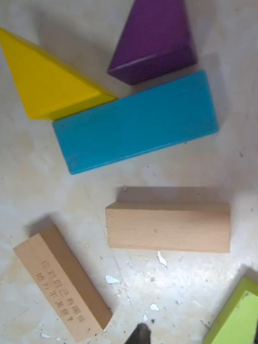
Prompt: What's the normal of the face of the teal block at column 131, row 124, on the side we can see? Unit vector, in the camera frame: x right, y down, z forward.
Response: (-0.38, 0.15, -0.91)

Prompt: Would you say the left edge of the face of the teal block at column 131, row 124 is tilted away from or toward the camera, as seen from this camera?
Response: away from the camera

